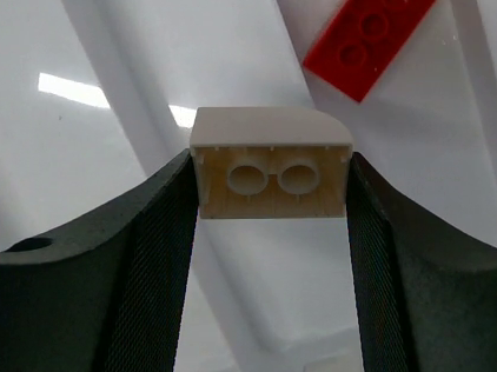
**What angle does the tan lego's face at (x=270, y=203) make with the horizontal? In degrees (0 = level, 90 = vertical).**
6 degrees.

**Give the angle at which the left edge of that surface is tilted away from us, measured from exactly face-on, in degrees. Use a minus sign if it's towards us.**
2

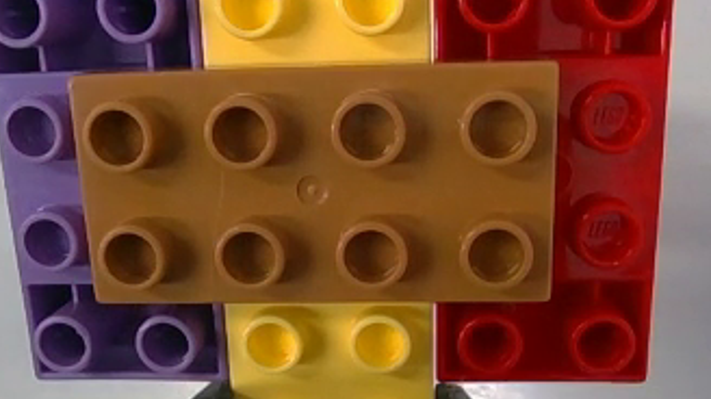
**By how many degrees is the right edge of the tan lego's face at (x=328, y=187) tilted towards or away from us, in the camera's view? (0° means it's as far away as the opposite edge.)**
7 degrees towards us.

